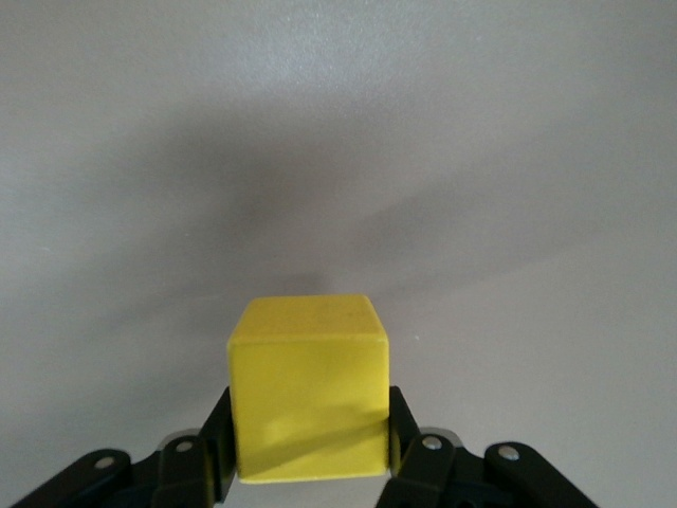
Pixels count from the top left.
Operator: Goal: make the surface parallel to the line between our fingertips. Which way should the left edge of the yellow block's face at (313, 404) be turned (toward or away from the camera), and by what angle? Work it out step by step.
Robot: Normal (right, down, forward): x=0.07, y=0.13, z=-0.99
Line between the fingertips: x=1.00, y=-0.01, z=0.00
Result: turn it away from the camera by 4°
